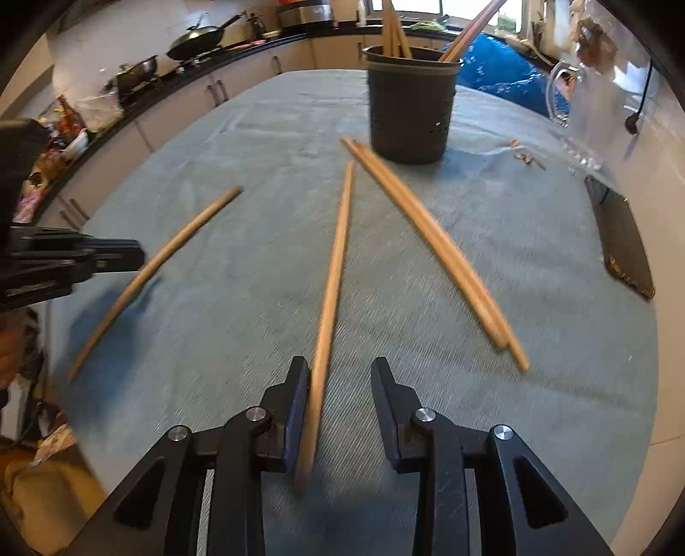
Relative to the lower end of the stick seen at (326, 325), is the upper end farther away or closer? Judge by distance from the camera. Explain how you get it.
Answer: Ends: upper (352, 161); lower (303, 488)
Axis, lower to upper (right, down, forward): [0.11, -0.84, 0.53]
Result: Farther away
